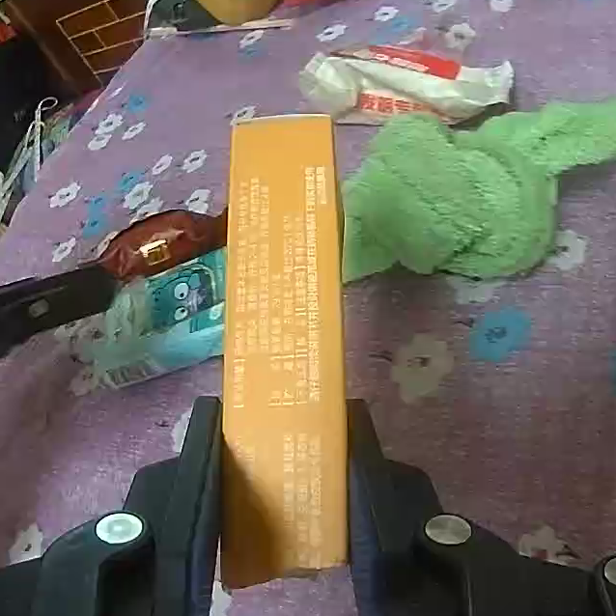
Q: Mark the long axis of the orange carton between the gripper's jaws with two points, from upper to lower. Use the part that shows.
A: (284, 116) and (281, 588)
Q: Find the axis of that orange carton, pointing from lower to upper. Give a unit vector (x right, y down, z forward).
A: (-0.01, -0.93, 0.36)
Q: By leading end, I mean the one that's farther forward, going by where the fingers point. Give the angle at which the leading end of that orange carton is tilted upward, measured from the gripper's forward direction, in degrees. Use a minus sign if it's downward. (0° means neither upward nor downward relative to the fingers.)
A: 49
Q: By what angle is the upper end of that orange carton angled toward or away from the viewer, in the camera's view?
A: 20° away
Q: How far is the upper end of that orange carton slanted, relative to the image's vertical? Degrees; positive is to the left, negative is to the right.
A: 0
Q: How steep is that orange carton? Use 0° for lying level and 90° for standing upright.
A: 16°
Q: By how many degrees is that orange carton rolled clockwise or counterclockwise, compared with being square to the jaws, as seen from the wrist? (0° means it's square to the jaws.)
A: 1° CW
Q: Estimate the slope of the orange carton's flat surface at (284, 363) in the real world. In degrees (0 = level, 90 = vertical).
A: 24°
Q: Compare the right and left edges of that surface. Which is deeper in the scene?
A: Left
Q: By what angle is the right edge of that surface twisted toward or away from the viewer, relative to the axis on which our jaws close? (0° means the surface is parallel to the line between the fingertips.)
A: 9° toward
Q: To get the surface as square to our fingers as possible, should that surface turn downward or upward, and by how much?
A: Turn it 41° down
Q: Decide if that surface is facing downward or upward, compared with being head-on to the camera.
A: Up
